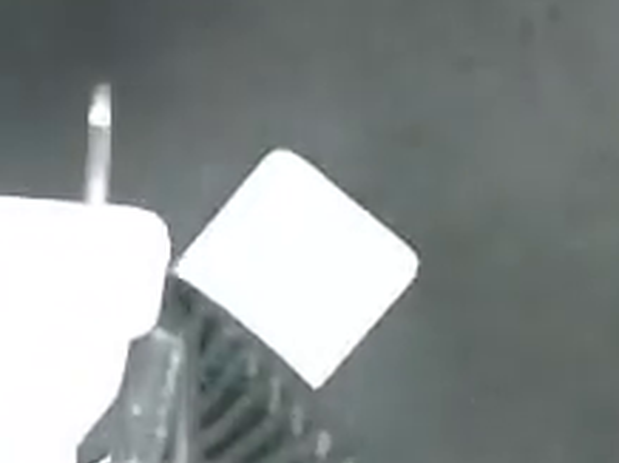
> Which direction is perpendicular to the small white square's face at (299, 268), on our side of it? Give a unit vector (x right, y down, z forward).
[0.22, 0.26, -0.94]
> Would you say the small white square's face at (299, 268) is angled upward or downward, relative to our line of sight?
downward
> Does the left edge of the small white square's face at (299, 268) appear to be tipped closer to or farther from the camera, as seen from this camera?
closer to the camera
